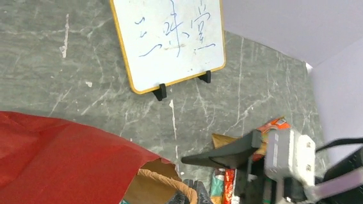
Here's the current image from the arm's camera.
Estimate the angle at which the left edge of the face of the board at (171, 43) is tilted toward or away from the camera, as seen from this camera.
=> toward by 40 degrees
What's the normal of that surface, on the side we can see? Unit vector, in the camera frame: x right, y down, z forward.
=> [0.67, 0.09, -0.74]
